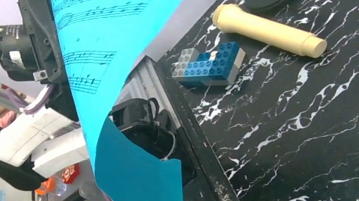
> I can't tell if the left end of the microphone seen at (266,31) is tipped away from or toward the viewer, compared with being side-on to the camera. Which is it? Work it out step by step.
Ends: left (212,13); right (324,51)
Axis, right to left (right, down, forward): [-0.56, -0.42, 0.72]
Result: Away.
